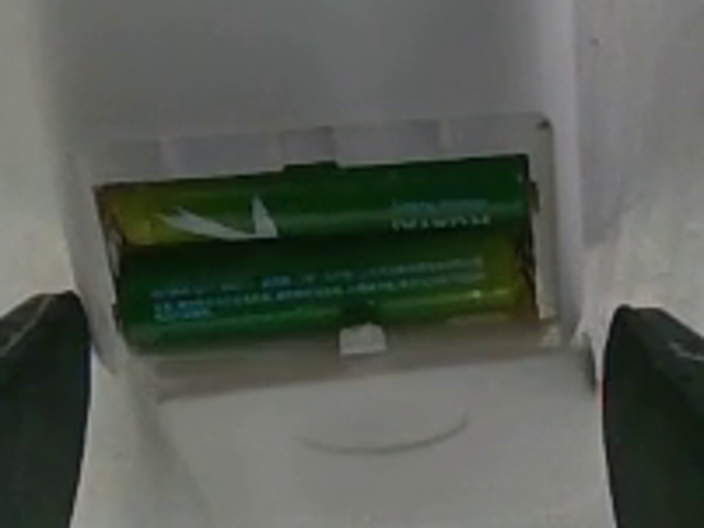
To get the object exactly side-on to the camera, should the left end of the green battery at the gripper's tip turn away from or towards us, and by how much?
Turn it towards us by 5°
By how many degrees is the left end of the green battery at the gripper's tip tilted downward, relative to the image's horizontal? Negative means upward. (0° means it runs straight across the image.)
5
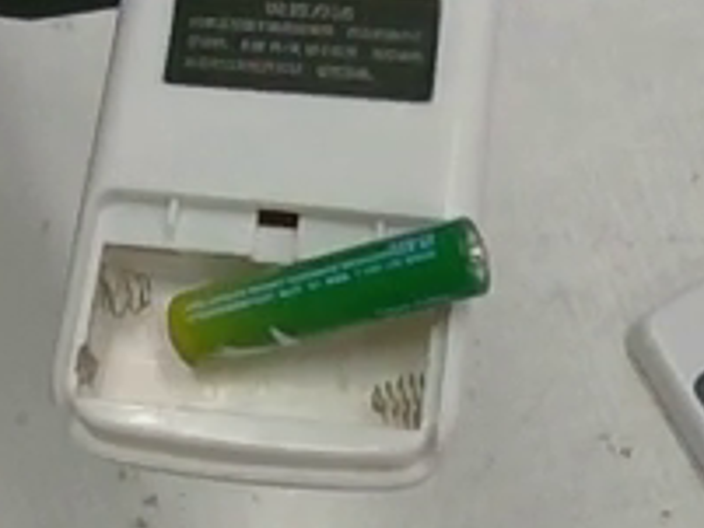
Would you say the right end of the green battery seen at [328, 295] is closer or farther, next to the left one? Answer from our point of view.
Closer
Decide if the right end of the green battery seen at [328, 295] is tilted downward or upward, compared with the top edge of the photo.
Upward
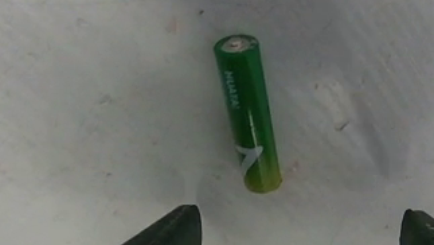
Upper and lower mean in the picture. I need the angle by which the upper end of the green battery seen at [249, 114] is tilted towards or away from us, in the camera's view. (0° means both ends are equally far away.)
Towards us by 38°
